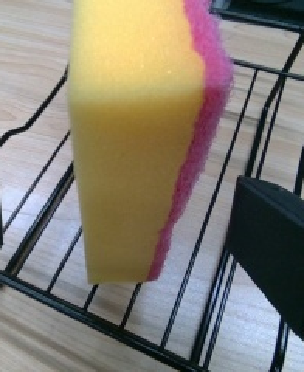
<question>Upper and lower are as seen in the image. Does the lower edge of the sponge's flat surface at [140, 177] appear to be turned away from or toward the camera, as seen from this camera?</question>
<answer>Away from the camera.</answer>
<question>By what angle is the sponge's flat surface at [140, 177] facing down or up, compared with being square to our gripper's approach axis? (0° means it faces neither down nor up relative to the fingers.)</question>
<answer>38 deg down.</answer>
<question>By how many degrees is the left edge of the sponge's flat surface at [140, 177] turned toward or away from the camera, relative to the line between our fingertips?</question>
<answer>3 deg away from the camera.</answer>
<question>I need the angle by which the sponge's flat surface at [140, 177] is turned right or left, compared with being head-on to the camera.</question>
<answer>3 deg right.</answer>
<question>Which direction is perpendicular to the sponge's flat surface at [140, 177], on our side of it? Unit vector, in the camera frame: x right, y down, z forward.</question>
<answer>x=0.05, y=0.83, z=-0.56</answer>
